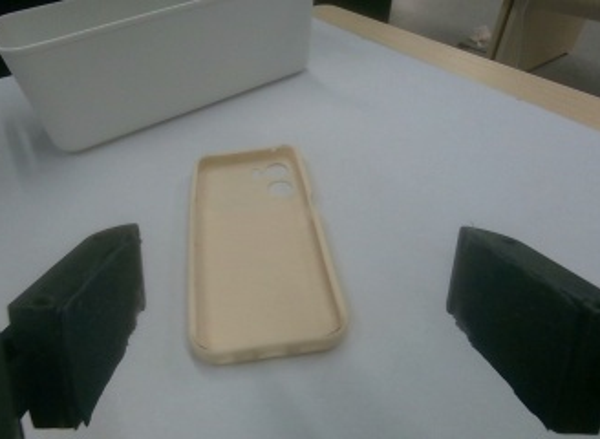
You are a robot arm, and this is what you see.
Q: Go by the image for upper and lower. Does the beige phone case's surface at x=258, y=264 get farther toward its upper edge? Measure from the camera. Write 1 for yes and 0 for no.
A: 1
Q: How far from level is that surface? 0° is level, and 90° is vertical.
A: 0°
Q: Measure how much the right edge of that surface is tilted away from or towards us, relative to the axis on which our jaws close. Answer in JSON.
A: {"direction": "towards", "degrees": 5}
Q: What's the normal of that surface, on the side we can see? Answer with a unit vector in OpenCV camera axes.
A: (-0.01, -0.70, -0.71)
